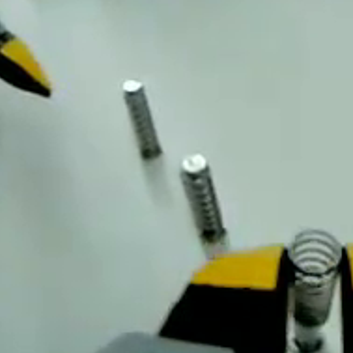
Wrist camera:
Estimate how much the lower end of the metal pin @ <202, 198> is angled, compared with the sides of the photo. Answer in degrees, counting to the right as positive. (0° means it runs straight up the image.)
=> 17
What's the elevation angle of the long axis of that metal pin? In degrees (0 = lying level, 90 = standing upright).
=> 88 degrees.
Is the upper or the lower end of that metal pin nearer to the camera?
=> The upper end.
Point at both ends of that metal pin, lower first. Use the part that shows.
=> <216, 240> and <190, 155>
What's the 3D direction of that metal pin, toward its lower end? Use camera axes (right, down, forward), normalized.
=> [0.21, 0.67, 0.71]
